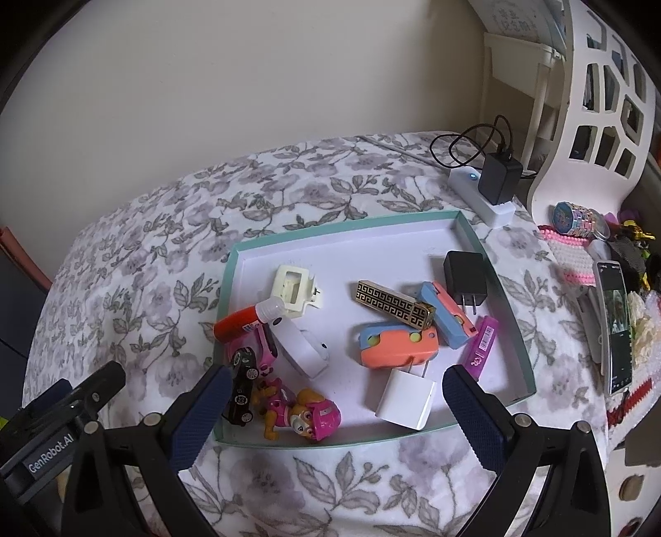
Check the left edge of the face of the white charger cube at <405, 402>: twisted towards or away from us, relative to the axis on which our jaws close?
Away from us.
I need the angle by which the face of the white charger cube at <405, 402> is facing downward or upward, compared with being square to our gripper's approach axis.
Upward by 39°.
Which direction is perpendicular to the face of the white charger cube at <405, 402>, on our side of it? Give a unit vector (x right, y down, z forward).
x=-0.19, y=-0.48, z=-0.86
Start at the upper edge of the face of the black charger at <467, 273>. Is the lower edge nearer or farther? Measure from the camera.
Nearer.
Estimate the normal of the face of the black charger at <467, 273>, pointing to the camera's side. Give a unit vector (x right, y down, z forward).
x=-0.18, y=-0.52, z=-0.84
